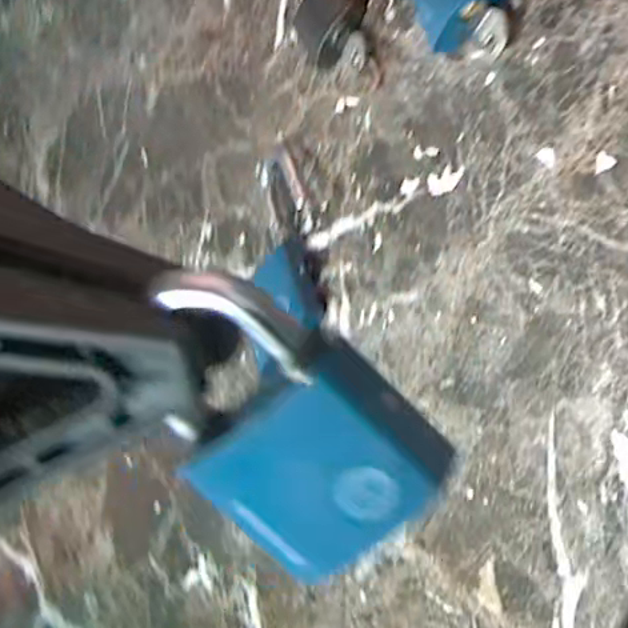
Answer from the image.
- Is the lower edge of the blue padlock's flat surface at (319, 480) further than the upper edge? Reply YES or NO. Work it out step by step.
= Normal (right, down, forward): x=-0.30, y=0.55, z=-0.78
Result: YES
